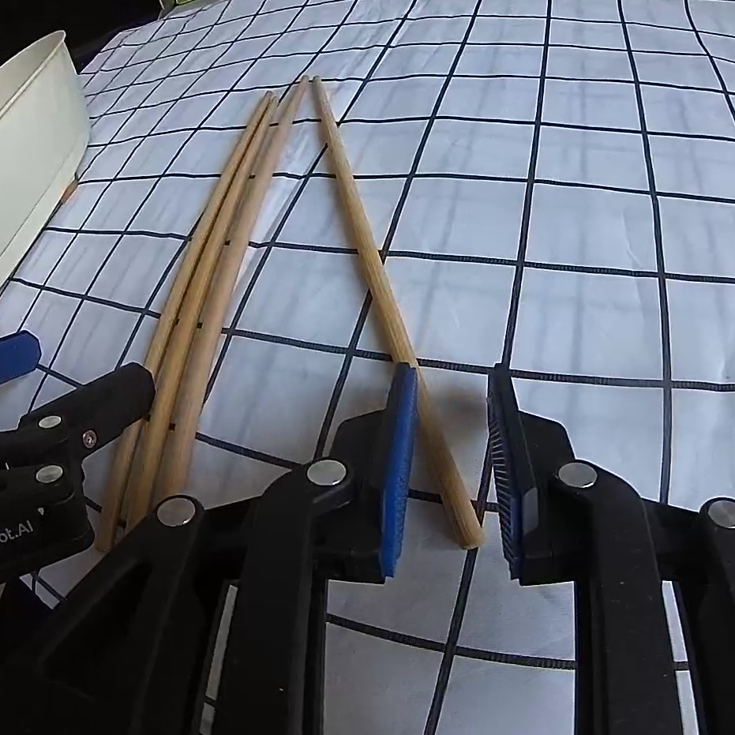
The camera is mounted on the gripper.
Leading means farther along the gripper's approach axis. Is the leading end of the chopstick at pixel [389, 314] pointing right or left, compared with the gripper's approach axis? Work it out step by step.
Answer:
Ends: upper [314, 78]; lower [477, 546]
Axis, lower to upper (right, down, forward): [-0.25, -0.83, 0.50]
Fingers: [0.16, -0.44, 0.88]
Result: left
